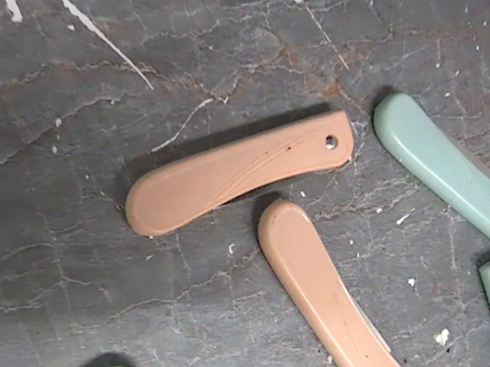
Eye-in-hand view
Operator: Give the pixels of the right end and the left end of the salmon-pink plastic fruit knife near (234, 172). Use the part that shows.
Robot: (350, 127) and (125, 214)
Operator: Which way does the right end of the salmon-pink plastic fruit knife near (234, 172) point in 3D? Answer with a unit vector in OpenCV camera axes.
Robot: (0.85, -0.31, 0.42)
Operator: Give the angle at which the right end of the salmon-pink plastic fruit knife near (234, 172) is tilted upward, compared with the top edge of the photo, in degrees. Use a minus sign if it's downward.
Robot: 21
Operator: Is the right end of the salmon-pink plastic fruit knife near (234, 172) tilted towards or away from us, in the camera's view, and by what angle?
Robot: Away by 25 deg
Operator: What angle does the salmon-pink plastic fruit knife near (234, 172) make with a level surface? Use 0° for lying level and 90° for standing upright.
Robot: 2 deg
